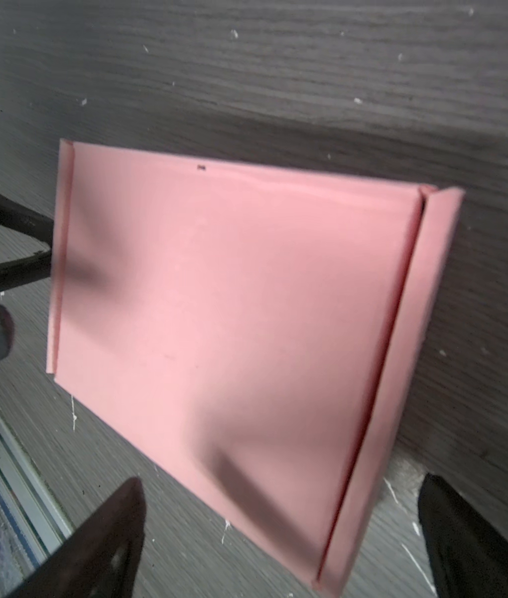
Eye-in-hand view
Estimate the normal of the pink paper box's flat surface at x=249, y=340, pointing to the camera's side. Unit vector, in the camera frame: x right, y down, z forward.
(-0.58, 0.03, -0.81)
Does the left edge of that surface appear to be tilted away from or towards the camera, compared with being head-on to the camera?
away from the camera
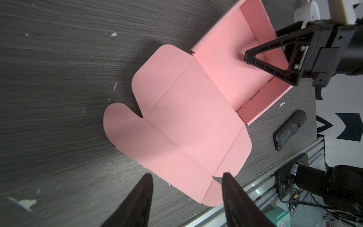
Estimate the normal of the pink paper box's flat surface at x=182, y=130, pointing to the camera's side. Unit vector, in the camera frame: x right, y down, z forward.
(0.39, 0.12, -0.92)
